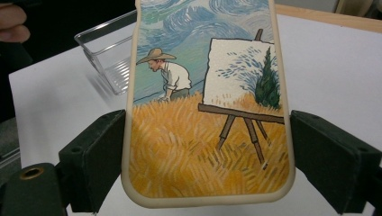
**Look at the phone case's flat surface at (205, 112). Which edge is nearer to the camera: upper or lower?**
Lower.

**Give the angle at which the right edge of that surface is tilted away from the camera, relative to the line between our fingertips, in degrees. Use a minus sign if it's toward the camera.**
-2

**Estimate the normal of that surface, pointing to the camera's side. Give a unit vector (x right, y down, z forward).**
[-0.02, -0.23, -0.97]

